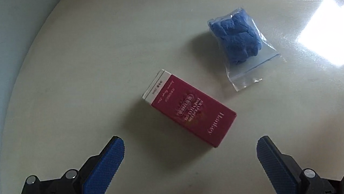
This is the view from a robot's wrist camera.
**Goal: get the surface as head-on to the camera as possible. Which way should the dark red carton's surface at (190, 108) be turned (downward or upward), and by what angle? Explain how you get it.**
Normal (right, down, forward): (-0.14, -0.19, -0.97)
Result: Turn it down by 7 deg

